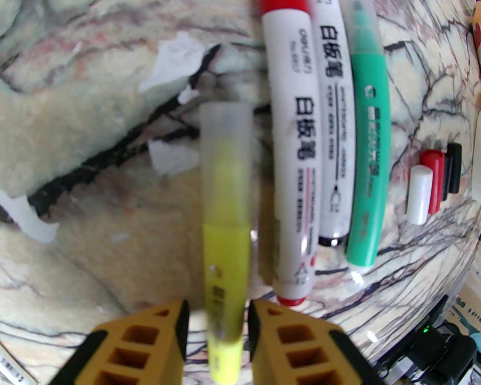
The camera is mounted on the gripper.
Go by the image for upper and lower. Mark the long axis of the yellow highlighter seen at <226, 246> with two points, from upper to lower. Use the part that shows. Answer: <227, 102> and <223, 384>
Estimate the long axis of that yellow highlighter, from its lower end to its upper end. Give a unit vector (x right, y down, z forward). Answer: [0.02, -0.97, -0.26]
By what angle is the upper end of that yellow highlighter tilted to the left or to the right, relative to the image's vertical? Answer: 1° right
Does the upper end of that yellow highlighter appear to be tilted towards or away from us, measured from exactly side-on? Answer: towards
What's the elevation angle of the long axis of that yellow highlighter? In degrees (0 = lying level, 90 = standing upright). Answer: 2°
